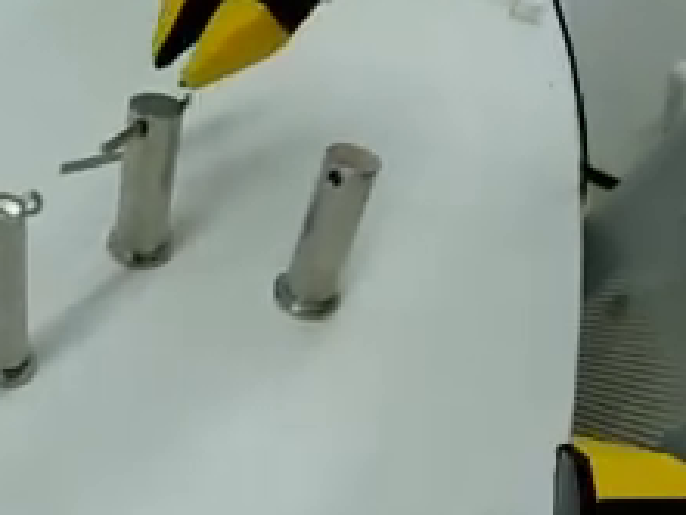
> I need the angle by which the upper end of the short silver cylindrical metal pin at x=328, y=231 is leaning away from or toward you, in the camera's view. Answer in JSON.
{"direction": "toward", "degrees": 36}
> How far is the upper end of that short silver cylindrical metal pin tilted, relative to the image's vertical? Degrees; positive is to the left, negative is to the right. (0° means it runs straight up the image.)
-17
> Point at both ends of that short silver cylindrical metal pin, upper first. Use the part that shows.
x=354, y=144 and x=300, y=318
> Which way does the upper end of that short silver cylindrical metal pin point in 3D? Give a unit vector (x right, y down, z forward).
(0.26, -0.76, -0.60)
